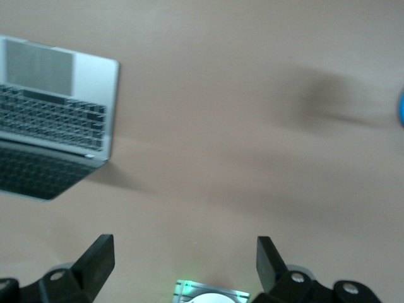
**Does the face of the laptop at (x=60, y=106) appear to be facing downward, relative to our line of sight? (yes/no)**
yes

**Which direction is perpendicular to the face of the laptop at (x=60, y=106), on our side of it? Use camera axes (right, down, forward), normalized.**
x=-0.04, y=0.30, z=-0.95

